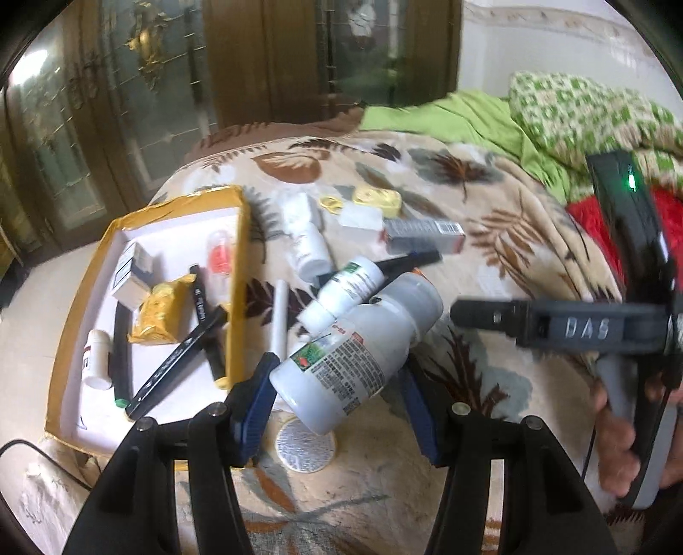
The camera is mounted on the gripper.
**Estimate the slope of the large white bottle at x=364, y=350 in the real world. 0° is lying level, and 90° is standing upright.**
0 degrees

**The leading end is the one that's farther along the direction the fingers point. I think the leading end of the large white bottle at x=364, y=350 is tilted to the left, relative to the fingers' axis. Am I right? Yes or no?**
no

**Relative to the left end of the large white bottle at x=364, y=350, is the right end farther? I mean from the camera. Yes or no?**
yes

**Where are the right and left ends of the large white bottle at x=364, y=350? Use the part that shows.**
x=432, y=285 and x=292, y=410

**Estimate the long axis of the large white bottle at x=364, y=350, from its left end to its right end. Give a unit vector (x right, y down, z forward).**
x=0.73, y=-0.52, z=0.44

